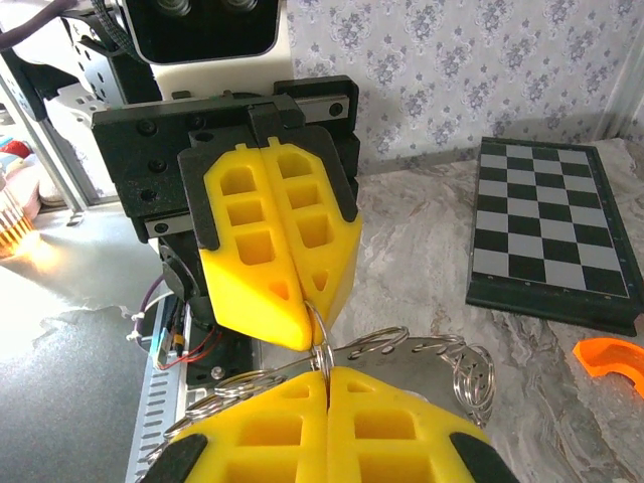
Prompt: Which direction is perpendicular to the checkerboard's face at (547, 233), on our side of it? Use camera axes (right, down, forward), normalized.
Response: x=-0.07, y=-0.75, z=-0.66

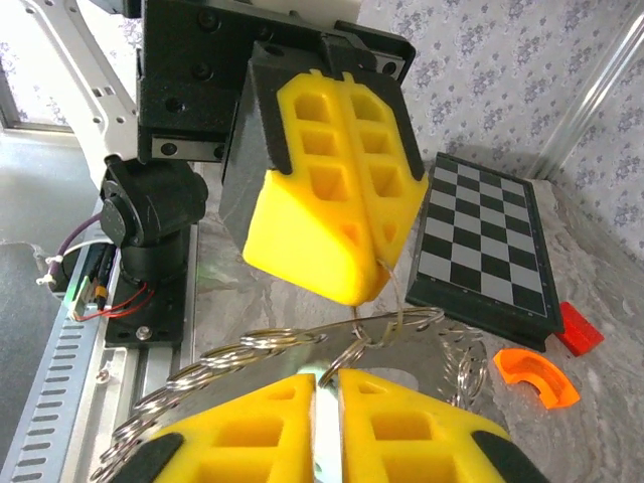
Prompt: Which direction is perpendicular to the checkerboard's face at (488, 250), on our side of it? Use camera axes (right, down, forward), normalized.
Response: x=0.19, y=-0.73, z=-0.66

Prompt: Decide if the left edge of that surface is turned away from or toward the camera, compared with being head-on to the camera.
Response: toward the camera

